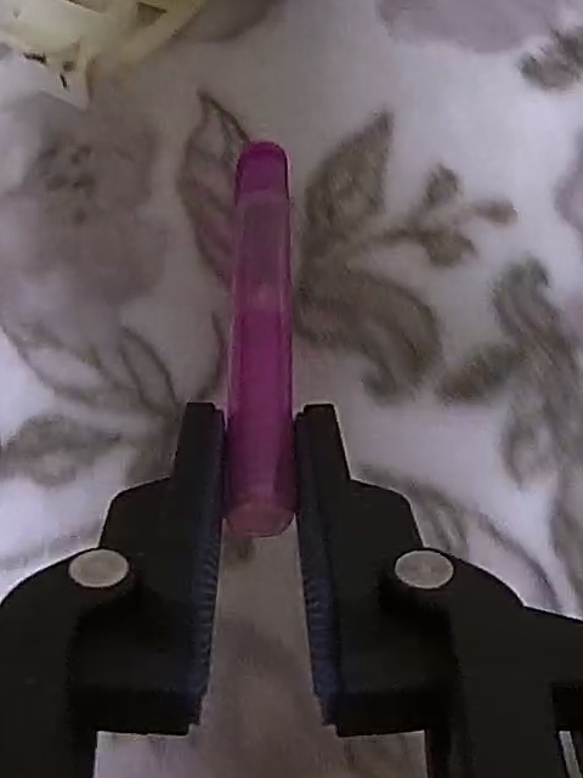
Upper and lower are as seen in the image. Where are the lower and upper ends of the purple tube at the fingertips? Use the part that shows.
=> x=259, y=536 and x=263, y=142
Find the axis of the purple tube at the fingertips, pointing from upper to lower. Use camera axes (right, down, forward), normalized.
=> [0.02, 0.81, -0.58]
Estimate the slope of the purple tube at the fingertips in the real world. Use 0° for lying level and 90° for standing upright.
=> 28 deg
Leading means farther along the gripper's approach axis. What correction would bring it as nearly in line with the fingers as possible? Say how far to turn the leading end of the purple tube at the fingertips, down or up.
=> turn it down by 27 deg
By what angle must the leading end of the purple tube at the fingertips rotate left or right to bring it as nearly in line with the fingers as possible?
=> turn it left by 1 deg
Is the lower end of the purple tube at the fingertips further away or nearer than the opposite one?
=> nearer
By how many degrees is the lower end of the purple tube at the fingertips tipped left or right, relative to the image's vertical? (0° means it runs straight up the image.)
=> left by 1 deg
